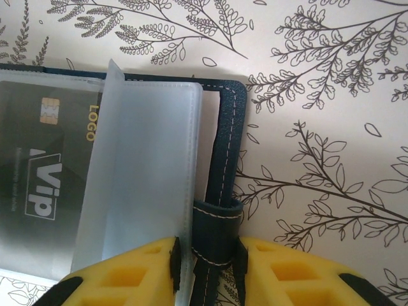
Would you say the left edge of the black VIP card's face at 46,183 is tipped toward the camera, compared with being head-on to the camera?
no
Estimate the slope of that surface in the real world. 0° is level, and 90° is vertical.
7°
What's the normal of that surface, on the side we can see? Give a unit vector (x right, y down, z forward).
x=-0.26, y=0.04, z=-0.96
